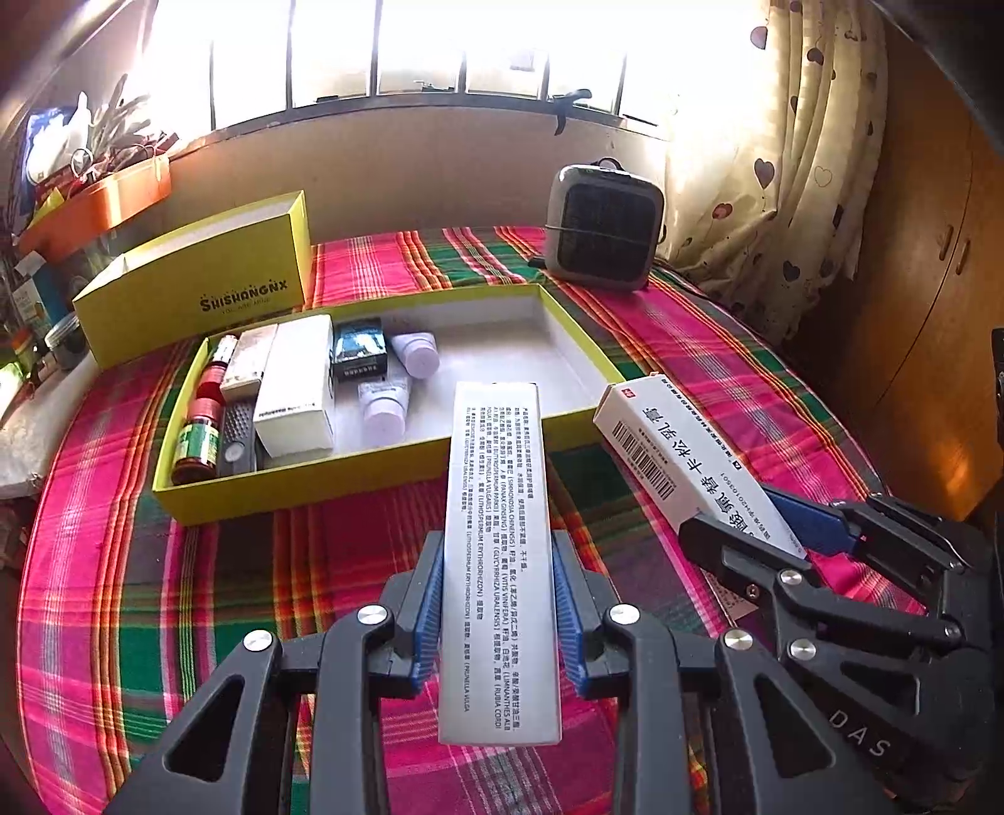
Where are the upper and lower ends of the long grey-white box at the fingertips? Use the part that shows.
(502, 382) and (495, 747)
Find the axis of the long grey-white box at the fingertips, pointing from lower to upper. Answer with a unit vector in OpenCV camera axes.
(0.01, -0.77, 0.64)
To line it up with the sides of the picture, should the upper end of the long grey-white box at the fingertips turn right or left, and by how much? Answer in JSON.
{"turn": "left", "degrees": 1}
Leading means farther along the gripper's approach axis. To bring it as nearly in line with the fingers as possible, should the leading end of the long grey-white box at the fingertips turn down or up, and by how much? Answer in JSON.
{"turn": "down", "degrees": 40}
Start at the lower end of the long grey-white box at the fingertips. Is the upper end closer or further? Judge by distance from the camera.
further
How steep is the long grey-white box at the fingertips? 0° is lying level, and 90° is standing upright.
7°
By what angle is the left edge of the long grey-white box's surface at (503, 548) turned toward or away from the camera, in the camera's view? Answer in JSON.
{"direction": "toward", "degrees": 2}
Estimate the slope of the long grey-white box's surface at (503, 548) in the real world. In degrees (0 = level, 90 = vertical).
8°
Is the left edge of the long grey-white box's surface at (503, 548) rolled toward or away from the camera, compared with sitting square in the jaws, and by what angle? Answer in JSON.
{"direction": "none", "degrees": 0}
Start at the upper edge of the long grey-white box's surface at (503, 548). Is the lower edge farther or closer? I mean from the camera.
closer
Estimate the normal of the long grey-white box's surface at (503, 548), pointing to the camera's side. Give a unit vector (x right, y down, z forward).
(0.02, -0.64, -0.77)
